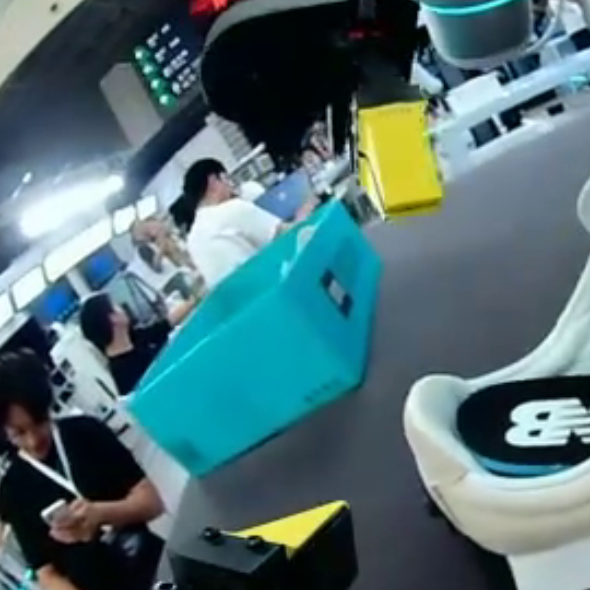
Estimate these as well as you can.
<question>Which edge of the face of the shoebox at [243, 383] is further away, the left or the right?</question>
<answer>left</answer>
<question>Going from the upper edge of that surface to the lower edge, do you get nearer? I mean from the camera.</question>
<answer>nope</answer>
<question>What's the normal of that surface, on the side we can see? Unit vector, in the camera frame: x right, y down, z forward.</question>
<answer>[-0.20, 0.43, -0.88]</answer>
